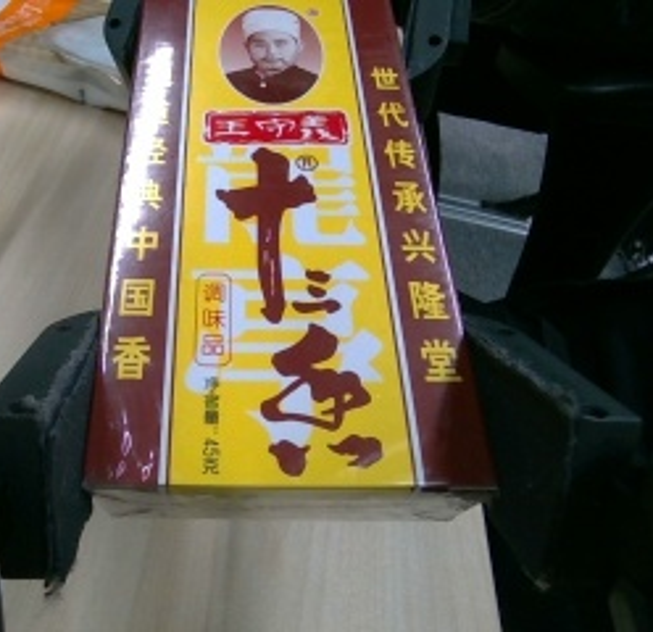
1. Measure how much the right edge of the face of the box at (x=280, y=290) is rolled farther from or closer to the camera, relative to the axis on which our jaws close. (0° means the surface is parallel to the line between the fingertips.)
0°
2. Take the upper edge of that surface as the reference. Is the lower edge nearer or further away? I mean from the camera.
Nearer
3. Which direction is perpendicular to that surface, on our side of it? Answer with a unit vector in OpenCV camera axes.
(0.15, -0.49, -0.86)
